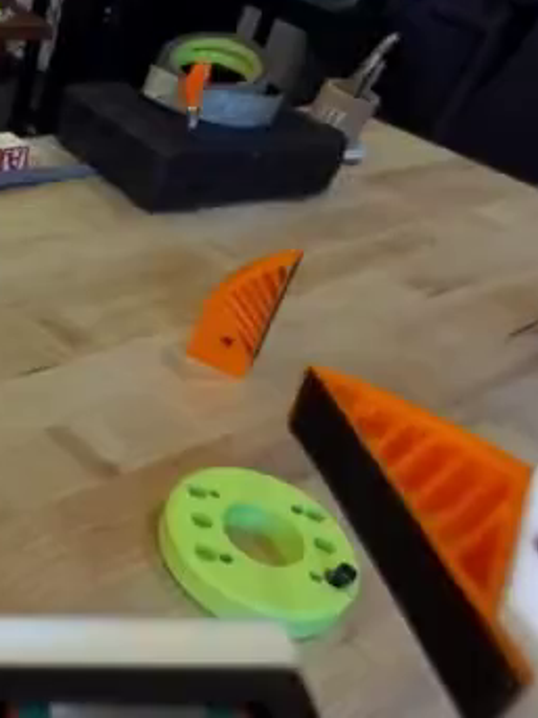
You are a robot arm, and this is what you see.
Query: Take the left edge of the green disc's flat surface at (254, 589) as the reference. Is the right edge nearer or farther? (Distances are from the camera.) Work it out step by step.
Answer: Normal (right, down, forward): (0.34, -0.78, -0.52)
Result: Farther
